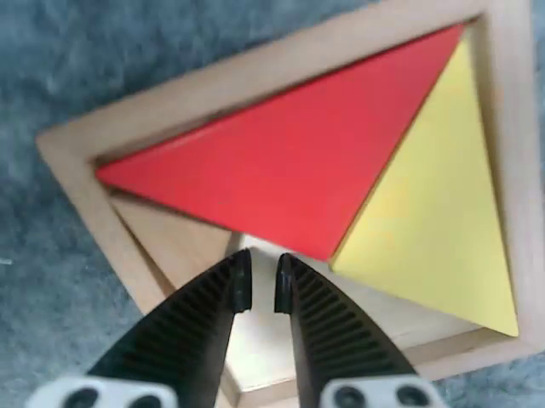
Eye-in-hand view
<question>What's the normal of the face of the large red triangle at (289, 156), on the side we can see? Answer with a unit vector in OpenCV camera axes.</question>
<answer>[-0.01, 0.39, -0.92]</answer>
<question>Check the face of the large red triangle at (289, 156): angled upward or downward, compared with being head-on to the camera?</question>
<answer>Downward</answer>
